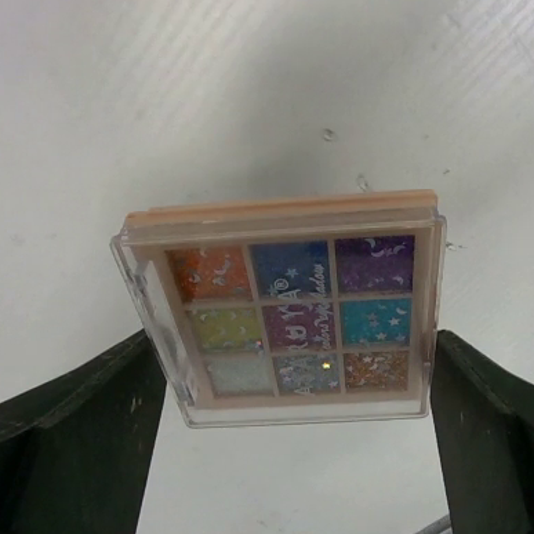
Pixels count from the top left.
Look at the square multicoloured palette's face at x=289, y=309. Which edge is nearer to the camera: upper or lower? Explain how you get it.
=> Normal (right, down, forward): x=-0.08, y=0.64, z=-0.77
Result: Upper.
